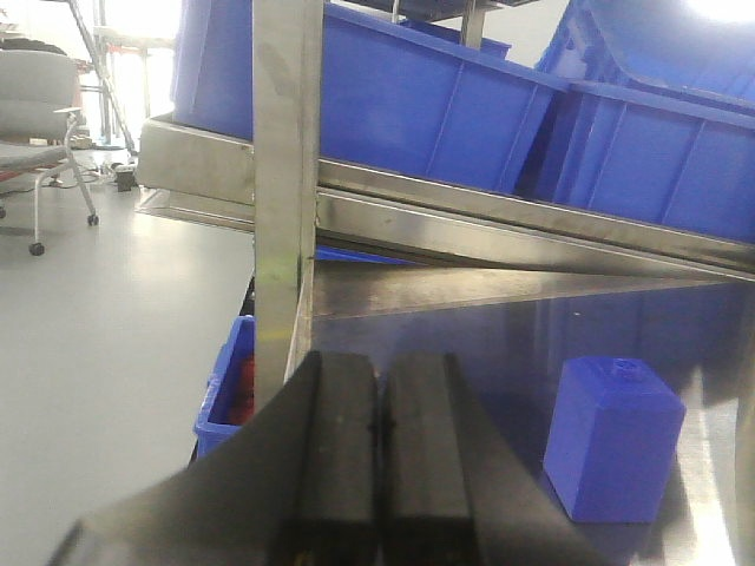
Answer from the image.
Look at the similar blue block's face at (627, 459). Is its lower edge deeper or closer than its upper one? deeper
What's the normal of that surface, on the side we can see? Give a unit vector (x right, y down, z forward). (0.03, 0.34, -0.94)
